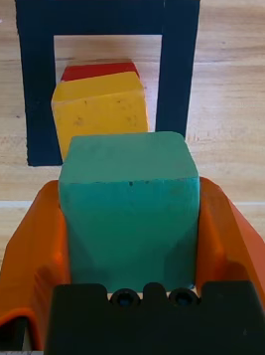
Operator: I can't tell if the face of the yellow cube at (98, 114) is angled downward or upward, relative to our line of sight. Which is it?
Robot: down
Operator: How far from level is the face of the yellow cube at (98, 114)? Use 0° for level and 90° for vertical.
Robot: 2°
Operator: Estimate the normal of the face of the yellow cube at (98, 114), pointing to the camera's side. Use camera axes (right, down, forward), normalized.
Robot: [0.07, 0.40, -0.91]
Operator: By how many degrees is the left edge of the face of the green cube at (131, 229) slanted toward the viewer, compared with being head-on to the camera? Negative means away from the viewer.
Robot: 3
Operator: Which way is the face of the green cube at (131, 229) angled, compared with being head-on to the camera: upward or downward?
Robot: down
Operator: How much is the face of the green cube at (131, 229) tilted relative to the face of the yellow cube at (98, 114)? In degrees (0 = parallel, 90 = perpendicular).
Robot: 2°
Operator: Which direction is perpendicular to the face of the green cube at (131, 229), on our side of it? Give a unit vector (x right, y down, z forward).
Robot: [0.05, 0.38, -0.92]
